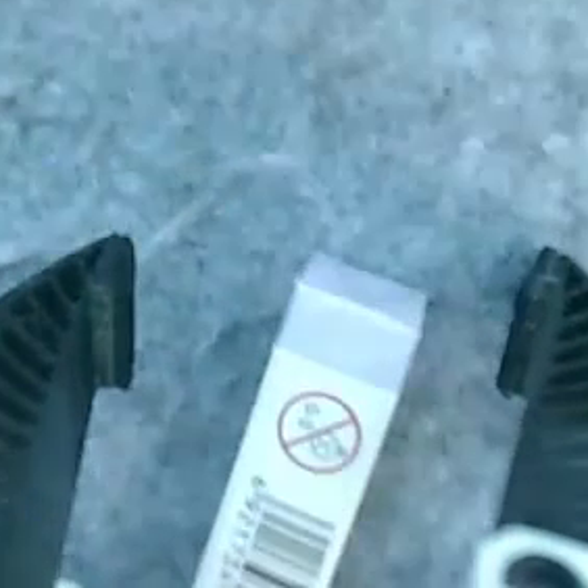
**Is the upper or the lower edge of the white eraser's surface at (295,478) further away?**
the lower edge

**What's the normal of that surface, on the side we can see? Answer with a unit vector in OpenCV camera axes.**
[-0.18, 0.28, -0.94]

